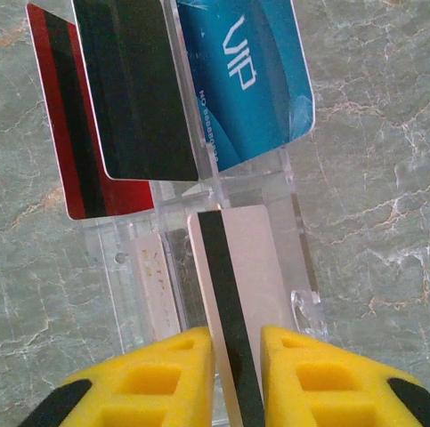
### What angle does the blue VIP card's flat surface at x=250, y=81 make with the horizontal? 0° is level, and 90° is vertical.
43 degrees

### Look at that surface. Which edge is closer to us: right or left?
the right edge

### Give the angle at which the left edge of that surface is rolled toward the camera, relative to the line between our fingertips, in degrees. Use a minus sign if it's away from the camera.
-42

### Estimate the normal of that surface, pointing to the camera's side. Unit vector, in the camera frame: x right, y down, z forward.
[-0.72, 0.16, -0.68]

